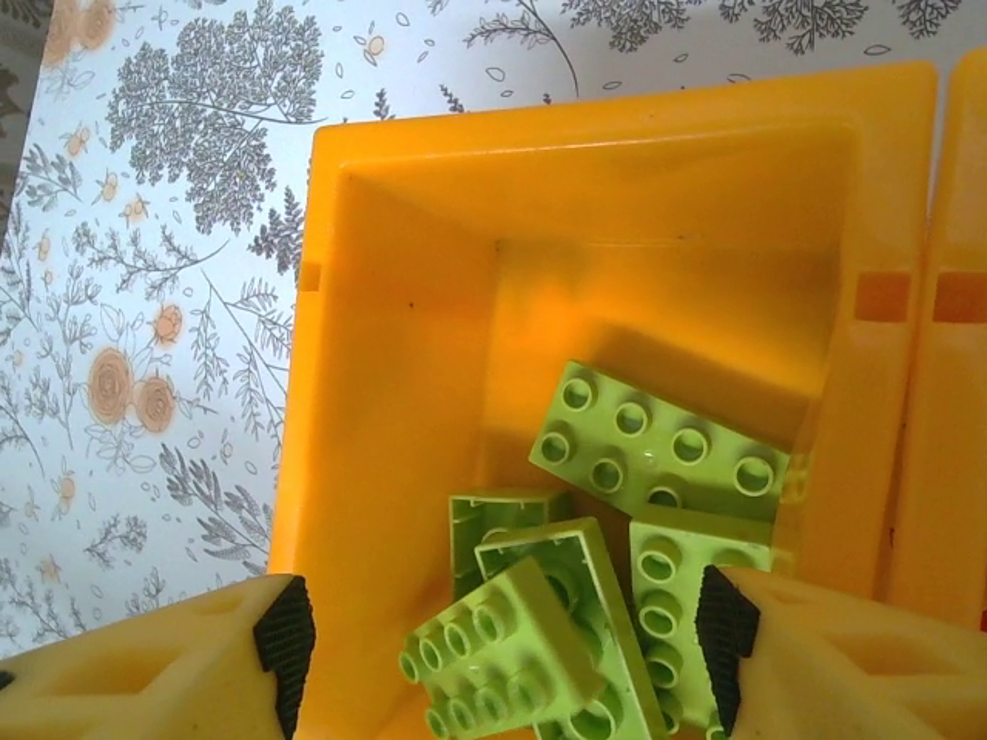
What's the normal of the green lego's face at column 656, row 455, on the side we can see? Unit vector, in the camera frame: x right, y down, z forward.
x=-0.48, y=-0.09, z=-0.87
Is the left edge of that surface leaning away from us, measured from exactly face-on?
yes
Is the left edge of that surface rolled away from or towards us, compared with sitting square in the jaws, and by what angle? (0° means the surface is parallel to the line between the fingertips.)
28 degrees away
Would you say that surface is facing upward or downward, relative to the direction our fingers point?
up
